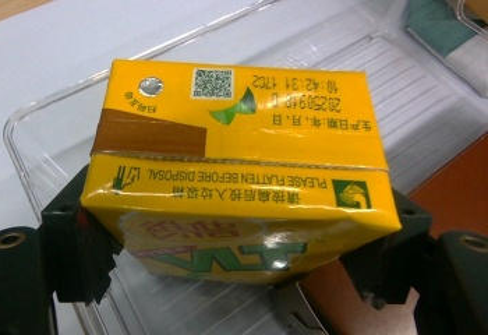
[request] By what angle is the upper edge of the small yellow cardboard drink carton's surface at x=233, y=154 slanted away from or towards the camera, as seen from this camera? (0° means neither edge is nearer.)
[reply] 27 deg away from the camera
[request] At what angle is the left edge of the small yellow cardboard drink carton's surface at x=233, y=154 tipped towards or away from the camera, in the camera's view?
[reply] 7 deg towards the camera
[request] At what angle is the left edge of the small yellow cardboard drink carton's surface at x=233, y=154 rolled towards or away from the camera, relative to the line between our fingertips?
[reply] 1 deg away from the camera
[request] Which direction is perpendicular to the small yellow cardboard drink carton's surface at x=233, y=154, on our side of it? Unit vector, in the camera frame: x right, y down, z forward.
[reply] x=0.13, y=-0.41, z=-0.90
